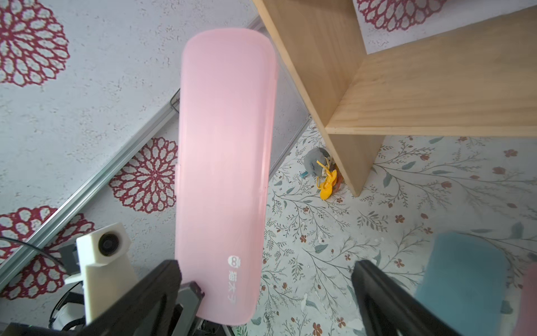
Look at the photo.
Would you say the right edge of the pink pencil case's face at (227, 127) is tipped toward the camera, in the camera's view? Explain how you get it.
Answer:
Normal (right, down, forward): x=-0.17, y=0.11, z=-0.98
Result: yep
